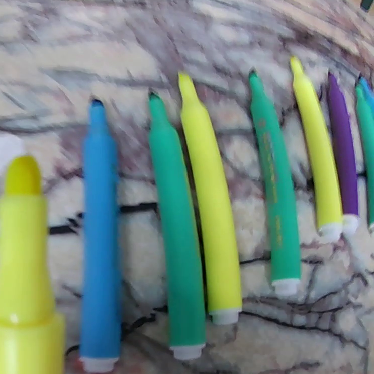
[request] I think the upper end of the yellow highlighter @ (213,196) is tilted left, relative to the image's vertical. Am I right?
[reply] Yep.
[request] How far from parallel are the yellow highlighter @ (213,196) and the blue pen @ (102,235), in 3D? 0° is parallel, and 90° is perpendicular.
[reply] 3 degrees.
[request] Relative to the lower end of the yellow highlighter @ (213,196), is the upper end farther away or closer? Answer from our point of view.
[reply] Farther away.
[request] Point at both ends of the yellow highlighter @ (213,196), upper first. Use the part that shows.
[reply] (180,73) and (226,324)
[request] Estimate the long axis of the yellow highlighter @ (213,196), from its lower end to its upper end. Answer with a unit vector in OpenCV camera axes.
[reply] (-0.14, -0.91, 0.39)
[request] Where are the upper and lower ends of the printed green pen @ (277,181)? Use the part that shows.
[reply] (248,71) and (285,295)
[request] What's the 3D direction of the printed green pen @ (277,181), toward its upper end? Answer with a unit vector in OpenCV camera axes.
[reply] (-0.03, -0.91, 0.42)
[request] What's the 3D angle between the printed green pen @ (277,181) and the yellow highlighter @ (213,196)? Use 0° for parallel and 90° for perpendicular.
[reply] 7 degrees.
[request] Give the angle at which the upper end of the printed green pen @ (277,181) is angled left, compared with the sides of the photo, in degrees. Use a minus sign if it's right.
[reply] 9
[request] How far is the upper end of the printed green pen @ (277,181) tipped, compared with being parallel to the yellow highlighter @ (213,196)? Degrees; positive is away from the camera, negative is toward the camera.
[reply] 4
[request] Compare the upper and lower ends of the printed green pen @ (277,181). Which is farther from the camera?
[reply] Upper.
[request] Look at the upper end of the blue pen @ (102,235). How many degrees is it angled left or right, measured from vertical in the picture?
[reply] 0 degrees.
